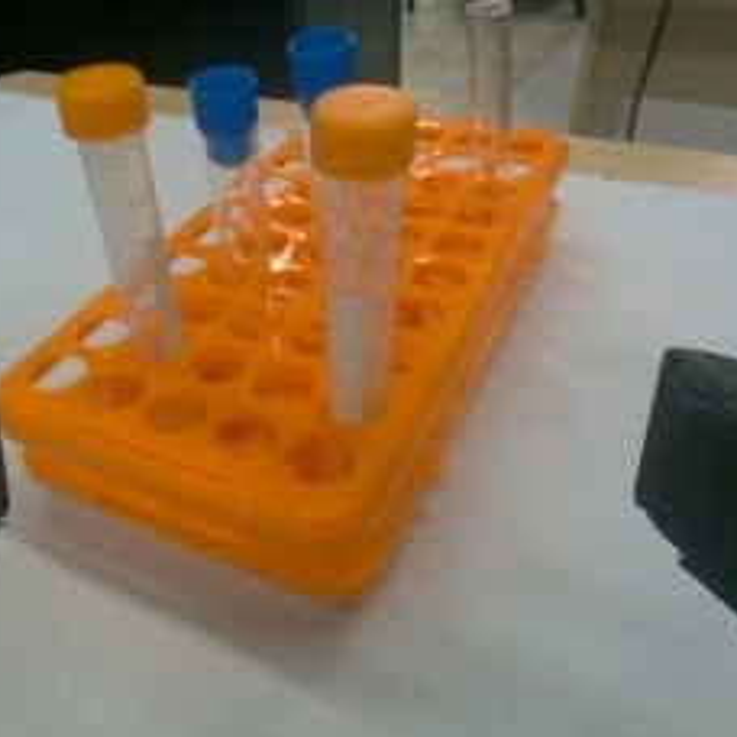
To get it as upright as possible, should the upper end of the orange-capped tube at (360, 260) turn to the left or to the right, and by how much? turn it 1° left
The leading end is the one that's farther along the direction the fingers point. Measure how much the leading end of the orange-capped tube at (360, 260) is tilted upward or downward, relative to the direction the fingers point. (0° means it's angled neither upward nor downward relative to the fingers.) 64° down
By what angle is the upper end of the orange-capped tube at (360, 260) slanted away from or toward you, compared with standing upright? 3° toward
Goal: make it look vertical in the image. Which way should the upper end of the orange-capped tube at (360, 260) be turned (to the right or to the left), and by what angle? turn it 1° left
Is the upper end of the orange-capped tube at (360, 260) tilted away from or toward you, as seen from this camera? toward
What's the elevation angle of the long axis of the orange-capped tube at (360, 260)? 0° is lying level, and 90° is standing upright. 87°
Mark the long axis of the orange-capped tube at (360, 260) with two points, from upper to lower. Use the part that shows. (363, 85) and (358, 422)
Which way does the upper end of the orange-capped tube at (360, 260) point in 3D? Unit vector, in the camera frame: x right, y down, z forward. x=0.02, y=-0.74, z=-0.67
